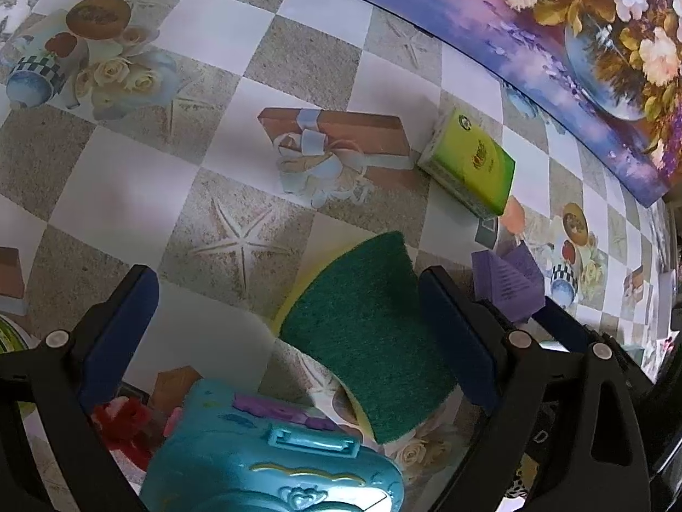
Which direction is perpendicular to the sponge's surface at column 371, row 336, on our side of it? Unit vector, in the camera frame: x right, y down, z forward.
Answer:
(0.36, -0.07, -0.93)
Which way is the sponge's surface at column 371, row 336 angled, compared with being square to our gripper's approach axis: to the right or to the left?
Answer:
To the right.
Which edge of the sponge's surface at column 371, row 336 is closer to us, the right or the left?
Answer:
The left edge.
